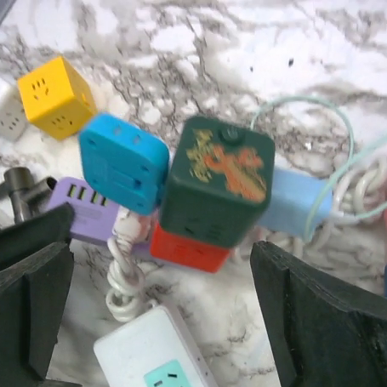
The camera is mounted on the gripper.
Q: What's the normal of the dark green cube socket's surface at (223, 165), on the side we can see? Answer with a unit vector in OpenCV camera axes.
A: (0.09, -0.46, -0.89)
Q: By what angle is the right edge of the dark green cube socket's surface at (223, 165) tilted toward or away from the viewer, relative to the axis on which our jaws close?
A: away by 3°
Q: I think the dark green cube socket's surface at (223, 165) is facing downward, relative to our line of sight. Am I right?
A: no
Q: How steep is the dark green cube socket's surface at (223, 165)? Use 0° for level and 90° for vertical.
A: 22°
